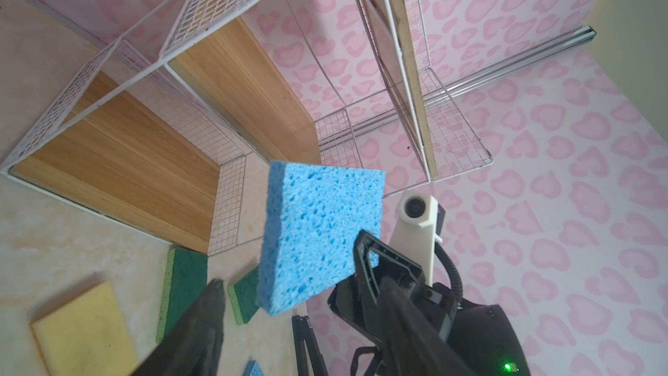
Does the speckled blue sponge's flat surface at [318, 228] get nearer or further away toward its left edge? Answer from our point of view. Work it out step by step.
Normal (right, down, forward): x=0.81, y=0.15, z=-0.56
Result: Nearer

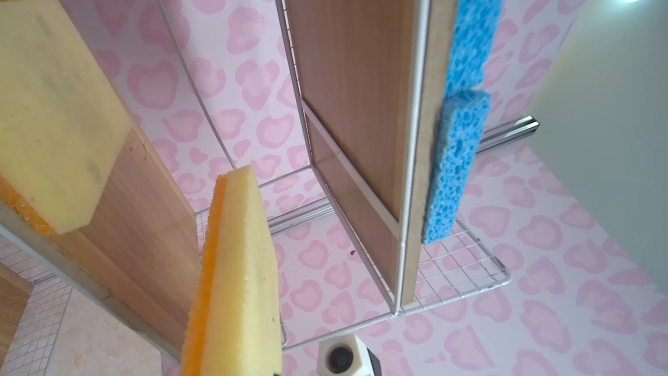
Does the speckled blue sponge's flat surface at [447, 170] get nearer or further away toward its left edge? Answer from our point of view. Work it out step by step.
Normal (right, down, forward): x=0.37, y=0.60, z=-0.71
Result: Nearer

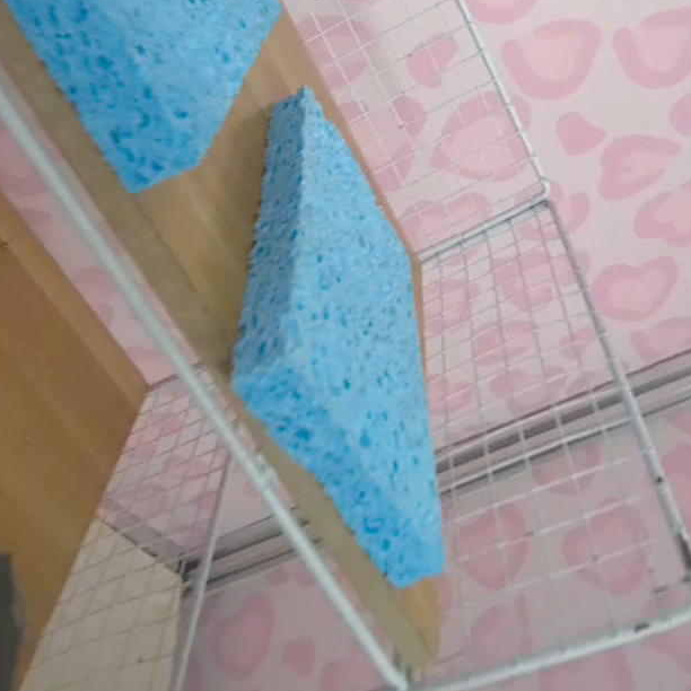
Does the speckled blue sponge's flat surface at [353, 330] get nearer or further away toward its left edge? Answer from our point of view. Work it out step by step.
Normal (right, down, forward): x=0.88, y=-0.36, z=-0.33
Result: Nearer

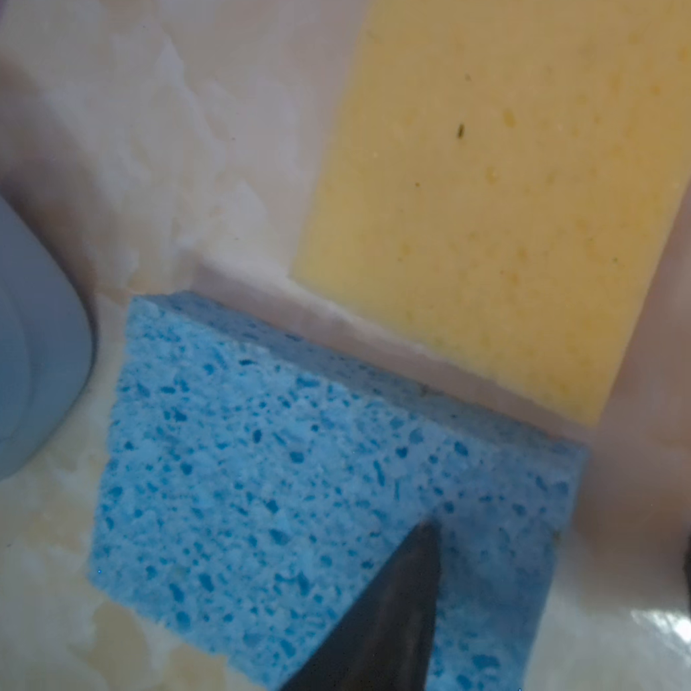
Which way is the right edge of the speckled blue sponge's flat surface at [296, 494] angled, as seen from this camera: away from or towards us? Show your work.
Normal (right, down, forward): x=-0.61, y=0.14, z=-0.78
Result: Towards

